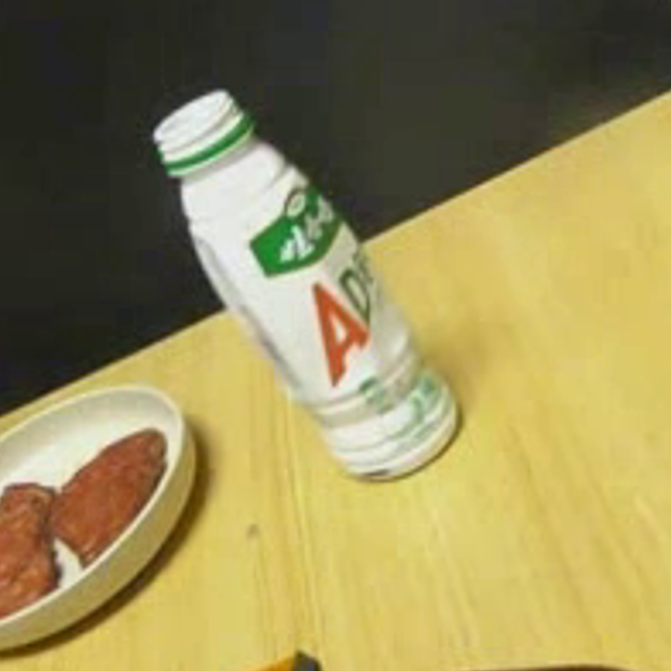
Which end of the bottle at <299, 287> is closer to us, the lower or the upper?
The upper end.
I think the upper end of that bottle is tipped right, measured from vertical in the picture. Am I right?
No.
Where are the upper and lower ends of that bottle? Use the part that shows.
<190, 102> and <415, 469>
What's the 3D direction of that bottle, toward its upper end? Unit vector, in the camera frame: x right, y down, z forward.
[-0.45, -0.82, -0.37]
